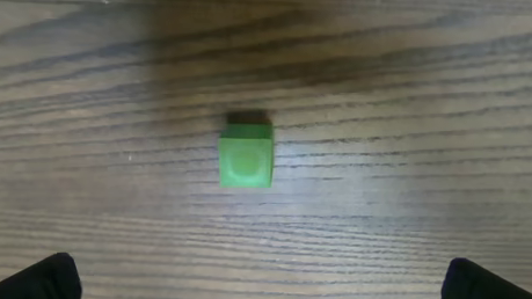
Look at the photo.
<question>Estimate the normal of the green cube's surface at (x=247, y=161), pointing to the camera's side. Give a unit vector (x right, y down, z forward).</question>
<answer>(-0.07, 0.28, -0.96)</answer>
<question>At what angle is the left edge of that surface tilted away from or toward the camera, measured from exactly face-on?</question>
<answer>Away by 7 deg</answer>
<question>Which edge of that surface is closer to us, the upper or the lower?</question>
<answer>Upper</answer>
